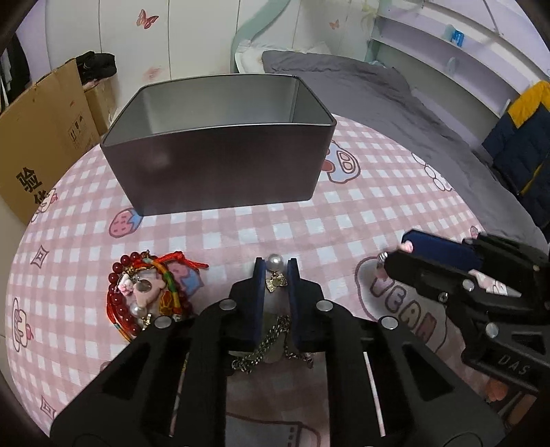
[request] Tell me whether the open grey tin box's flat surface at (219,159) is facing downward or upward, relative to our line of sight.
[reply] downward
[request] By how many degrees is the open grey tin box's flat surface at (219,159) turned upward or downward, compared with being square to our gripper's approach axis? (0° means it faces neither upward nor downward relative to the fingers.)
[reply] 40 degrees downward
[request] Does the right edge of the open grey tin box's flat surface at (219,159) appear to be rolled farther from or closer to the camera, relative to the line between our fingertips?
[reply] farther from the camera
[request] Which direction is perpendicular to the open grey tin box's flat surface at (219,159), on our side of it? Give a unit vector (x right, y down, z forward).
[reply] x=0.19, y=0.83, z=-0.52
